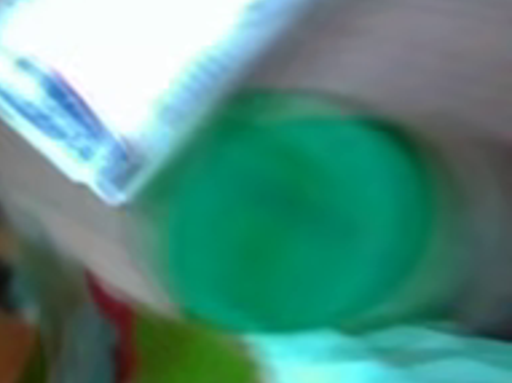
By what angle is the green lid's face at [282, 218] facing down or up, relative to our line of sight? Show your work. Normal (right, down, forward): (-0.33, 0.01, -0.94)
Result: 2° down
